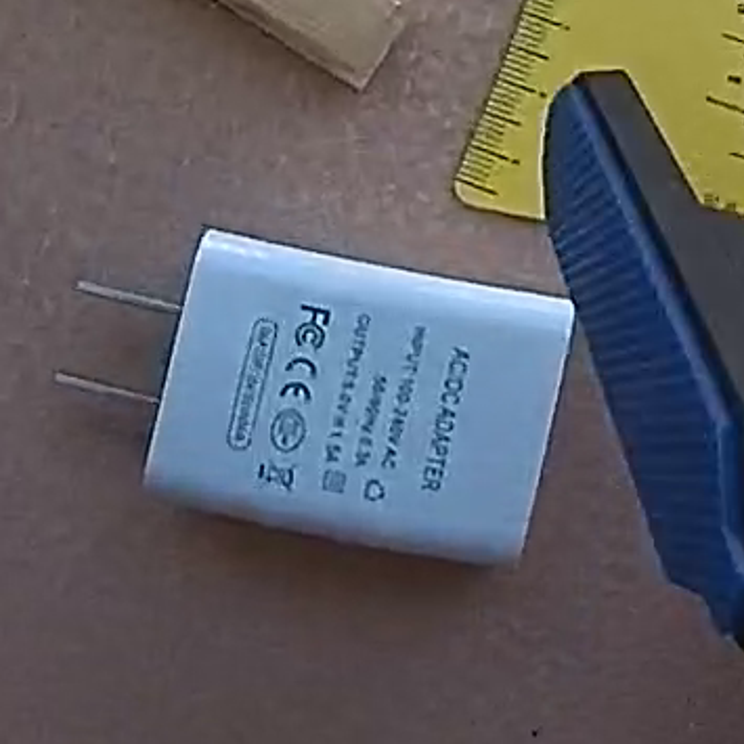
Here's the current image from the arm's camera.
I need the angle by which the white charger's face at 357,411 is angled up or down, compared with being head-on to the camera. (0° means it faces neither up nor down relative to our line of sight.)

4° down

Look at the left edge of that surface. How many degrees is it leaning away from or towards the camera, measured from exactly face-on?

4° away

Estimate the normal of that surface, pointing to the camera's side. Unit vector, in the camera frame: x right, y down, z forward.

x=-0.07, y=0.05, z=-1.00

